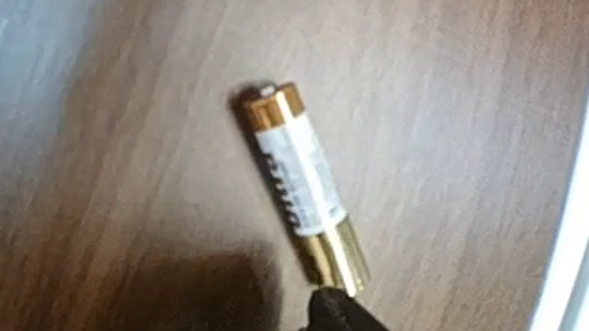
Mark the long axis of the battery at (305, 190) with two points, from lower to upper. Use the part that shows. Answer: (346, 298) and (262, 83)
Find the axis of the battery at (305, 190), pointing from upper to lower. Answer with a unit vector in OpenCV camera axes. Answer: x=0.36, y=0.86, z=0.36
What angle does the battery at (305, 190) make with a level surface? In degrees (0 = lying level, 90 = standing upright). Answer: 5 degrees
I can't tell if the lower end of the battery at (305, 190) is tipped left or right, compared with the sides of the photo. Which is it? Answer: right
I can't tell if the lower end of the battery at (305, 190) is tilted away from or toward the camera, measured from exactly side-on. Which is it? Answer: away
